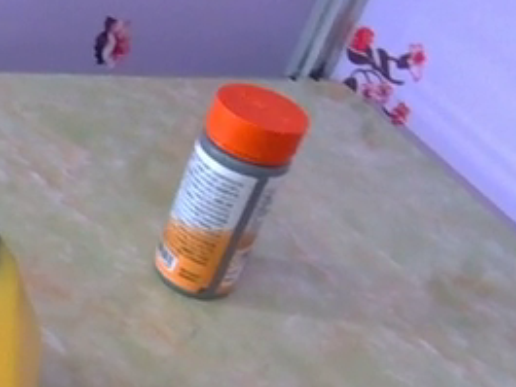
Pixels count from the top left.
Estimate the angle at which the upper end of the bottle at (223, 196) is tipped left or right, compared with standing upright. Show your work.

Ends: upper (266, 88); lower (183, 293)
Axis, lower to upper (right, down, forward): (0.35, -0.84, -0.42)
Up: (0.35, -0.82, -0.44)
Result: 0°

